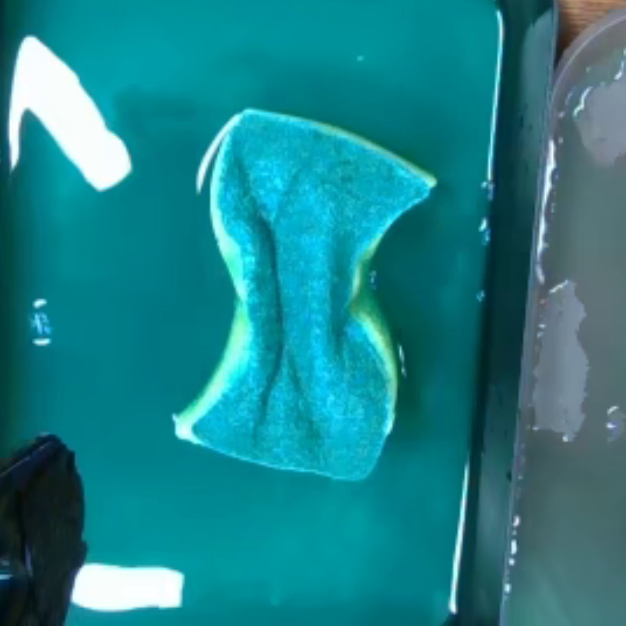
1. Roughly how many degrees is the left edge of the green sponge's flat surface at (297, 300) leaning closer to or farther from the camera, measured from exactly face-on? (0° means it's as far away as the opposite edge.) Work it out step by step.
Normal (right, down, forward): [-0.04, 0.25, -0.97]
Result: farther by 4°
